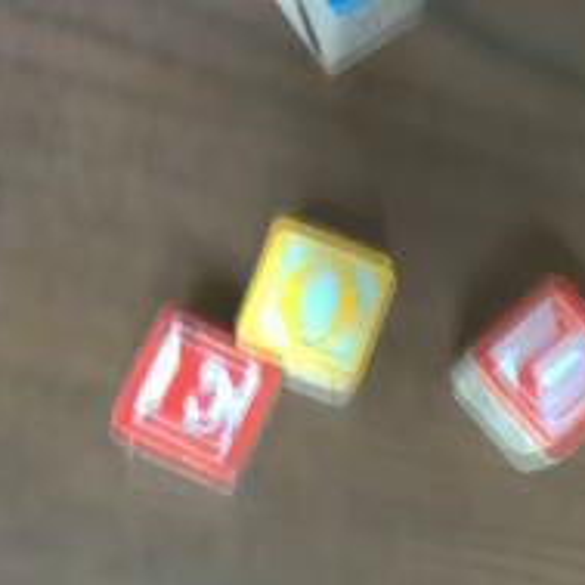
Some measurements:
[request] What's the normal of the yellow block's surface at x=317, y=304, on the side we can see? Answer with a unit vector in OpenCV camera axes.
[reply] x=0.01, y=-0.23, z=-0.97
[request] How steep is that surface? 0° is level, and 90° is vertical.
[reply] 0 degrees
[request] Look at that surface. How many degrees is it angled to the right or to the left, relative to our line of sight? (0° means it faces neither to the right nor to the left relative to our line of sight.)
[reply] to the right by 2 degrees
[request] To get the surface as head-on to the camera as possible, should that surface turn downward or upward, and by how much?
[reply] turn it downward by 12 degrees
